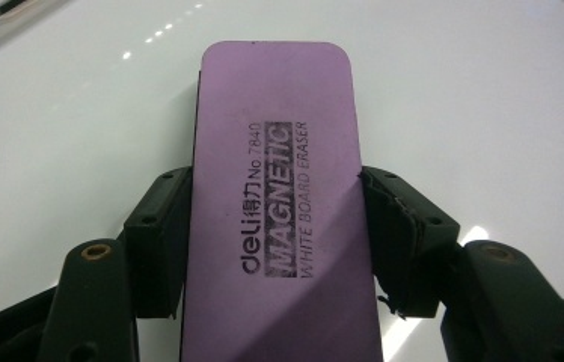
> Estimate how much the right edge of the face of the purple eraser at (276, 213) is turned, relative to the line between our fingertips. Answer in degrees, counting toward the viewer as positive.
-1
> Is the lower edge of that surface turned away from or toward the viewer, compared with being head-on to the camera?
toward
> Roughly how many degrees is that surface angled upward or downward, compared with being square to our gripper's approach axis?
37 degrees up
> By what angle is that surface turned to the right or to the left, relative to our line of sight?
6 degrees right
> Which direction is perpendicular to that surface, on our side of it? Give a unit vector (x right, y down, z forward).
[0.12, -0.33, -0.94]
